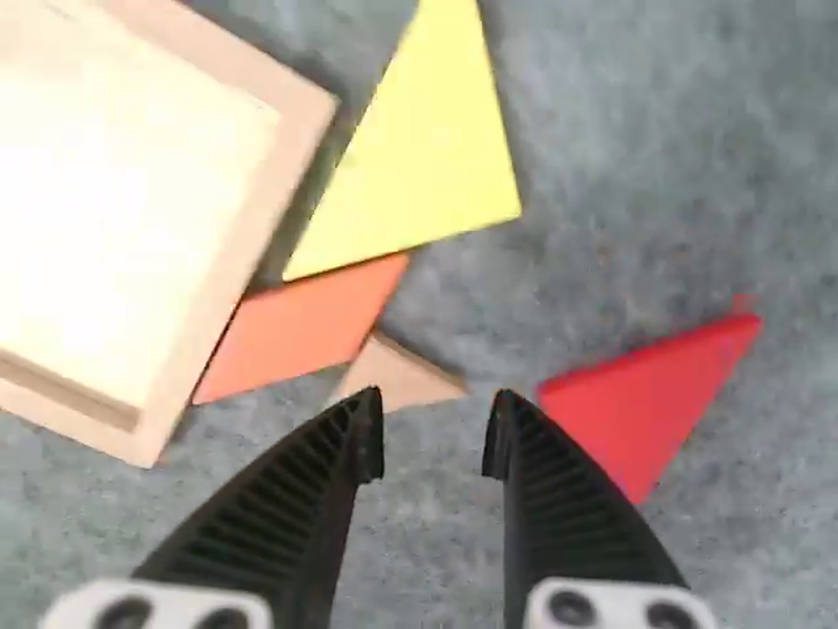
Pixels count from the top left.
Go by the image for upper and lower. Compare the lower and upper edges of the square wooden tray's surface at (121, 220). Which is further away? Lower
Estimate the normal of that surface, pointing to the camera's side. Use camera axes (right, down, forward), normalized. [0.04, 0.30, -0.95]
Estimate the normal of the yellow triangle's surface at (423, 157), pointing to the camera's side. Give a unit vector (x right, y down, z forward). [0.02, 0.32, -0.95]
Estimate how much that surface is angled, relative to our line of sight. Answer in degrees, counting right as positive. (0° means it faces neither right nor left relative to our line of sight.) 2
